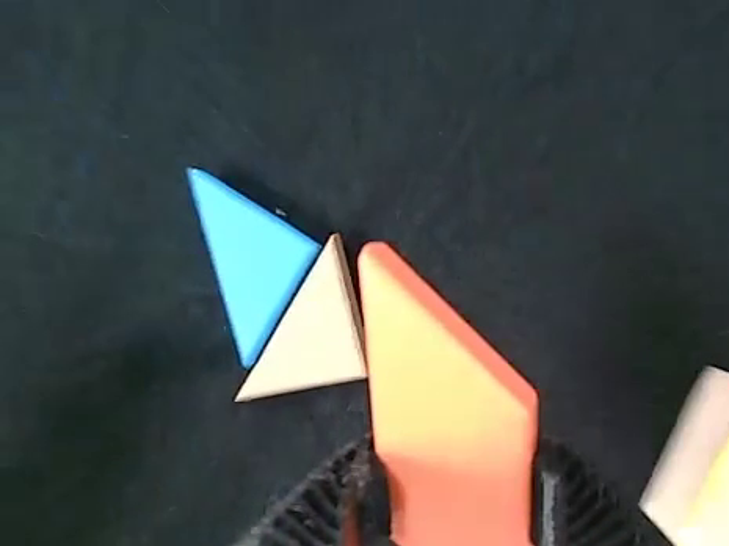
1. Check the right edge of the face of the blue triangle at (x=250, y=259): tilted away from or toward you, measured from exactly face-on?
Toward me.
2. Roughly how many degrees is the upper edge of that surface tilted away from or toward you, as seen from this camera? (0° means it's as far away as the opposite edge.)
Toward me by 1 degree.
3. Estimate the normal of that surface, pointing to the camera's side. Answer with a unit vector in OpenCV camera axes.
(-0.31, 0.03, -0.95)
